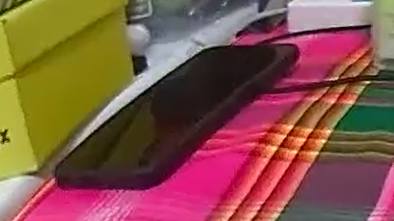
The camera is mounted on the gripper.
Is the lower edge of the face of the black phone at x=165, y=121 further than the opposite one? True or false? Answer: false
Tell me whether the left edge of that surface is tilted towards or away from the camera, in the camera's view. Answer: away
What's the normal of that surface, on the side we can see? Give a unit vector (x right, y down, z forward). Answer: [-0.23, -0.90, -0.38]
